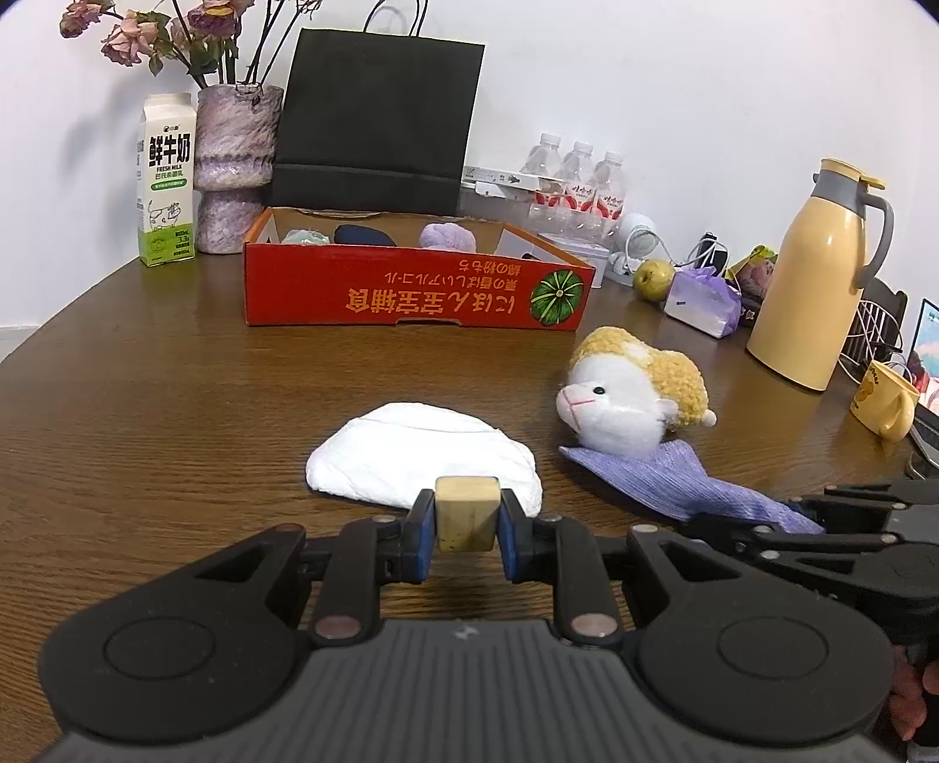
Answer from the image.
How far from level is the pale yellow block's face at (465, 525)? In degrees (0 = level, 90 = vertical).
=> 75°
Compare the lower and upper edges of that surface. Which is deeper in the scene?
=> the lower edge
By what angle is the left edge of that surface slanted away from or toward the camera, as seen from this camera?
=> 1° toward the camera
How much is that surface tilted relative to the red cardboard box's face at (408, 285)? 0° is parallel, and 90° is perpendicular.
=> 27°
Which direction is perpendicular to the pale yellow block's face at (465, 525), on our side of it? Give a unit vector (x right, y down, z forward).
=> x=0.02, y=0.24, z=-0.97
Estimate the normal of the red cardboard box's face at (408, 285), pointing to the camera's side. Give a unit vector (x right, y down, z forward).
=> x=0.32, y=0.54, z=-0.78
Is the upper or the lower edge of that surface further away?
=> the lower edge
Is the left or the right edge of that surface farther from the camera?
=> the right edge
